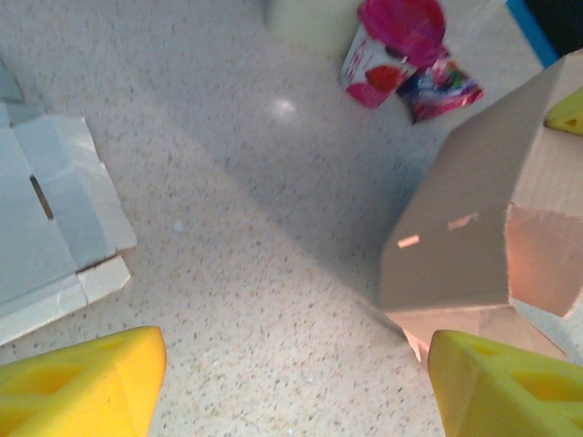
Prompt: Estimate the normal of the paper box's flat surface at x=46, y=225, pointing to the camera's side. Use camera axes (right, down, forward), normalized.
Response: x=0.31, y=-0.28, z=-0.91

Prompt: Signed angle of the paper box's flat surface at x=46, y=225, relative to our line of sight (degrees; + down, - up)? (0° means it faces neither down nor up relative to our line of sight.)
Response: -16

